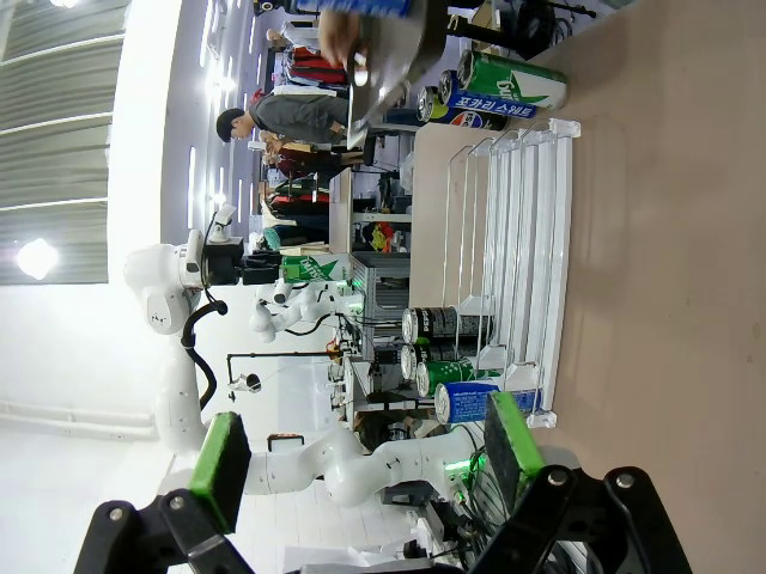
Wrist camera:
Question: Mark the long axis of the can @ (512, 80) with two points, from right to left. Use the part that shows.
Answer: (566, 94) and (457, 68)

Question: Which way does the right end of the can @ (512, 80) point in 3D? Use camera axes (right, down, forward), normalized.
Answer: (0.98, 0.06, 0.17)

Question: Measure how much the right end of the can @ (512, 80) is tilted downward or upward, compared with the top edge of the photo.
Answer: down by 13 degrees

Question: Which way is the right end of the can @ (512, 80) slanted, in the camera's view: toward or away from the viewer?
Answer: away

